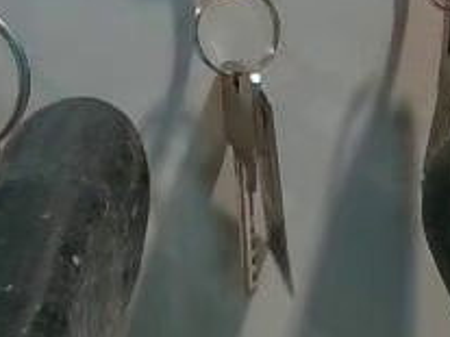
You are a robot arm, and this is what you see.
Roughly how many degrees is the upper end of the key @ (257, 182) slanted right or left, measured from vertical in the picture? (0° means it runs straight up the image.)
6 deg left.
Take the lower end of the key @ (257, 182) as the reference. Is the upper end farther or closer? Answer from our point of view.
Closer.
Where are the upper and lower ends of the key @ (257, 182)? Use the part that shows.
(245, 72) and (270, 294)
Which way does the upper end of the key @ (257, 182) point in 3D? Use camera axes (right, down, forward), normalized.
[-0.12, -0.94, -0.32]
